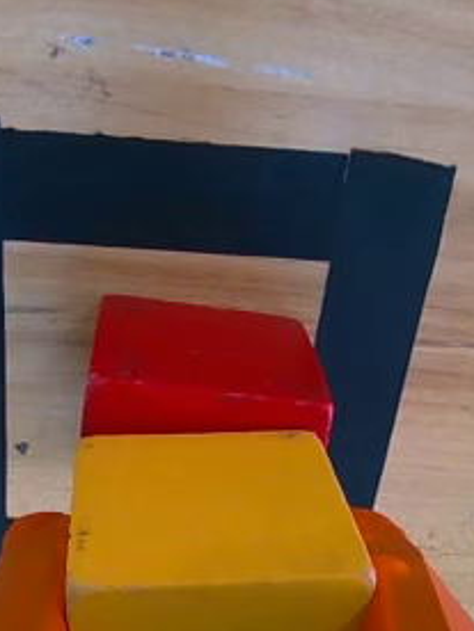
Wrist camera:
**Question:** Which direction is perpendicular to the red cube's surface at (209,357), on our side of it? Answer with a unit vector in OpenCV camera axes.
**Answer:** (0.15, -0.94, -0.30)

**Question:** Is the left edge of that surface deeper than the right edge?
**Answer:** nope

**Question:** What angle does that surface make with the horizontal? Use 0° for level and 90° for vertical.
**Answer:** 88 deg

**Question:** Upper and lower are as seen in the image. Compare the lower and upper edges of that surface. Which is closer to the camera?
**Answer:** the lower edge

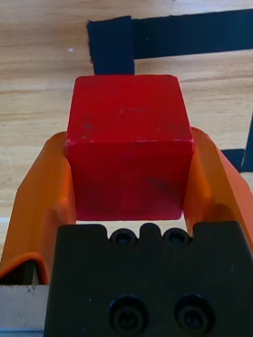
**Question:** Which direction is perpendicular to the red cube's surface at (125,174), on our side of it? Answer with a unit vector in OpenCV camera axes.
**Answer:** (0.03, 0.68, -0.73)

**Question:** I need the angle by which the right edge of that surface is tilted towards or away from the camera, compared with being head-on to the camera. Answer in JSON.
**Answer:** {"direction": "away", "degrees": 2}

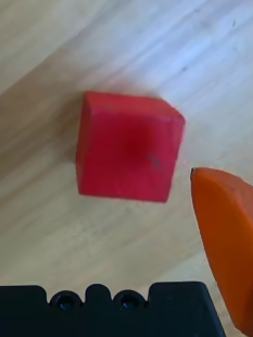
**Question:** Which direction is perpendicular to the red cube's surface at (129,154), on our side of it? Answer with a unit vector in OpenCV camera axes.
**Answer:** (0.16, 0.35, -0.92)

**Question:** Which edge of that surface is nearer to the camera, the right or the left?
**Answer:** the left edge

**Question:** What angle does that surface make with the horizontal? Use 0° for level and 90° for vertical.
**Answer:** 0 deg

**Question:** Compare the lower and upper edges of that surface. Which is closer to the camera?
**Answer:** the upper edge

